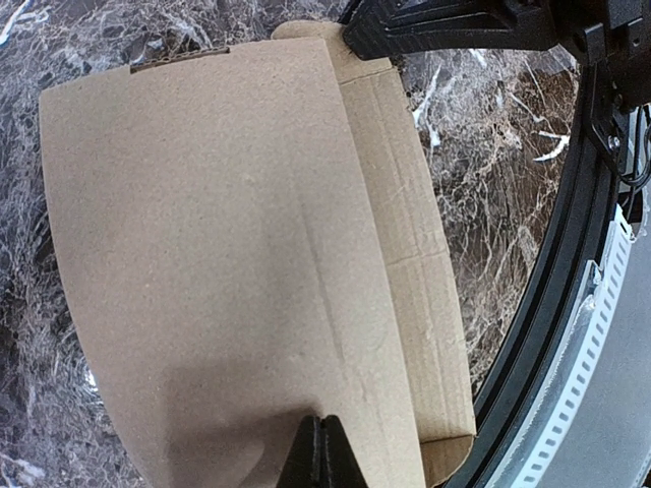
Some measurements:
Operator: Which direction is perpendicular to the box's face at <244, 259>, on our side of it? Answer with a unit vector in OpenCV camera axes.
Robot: x=0.29, y=-0.01, z=-0.96
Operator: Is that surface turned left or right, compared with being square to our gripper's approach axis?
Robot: Right.
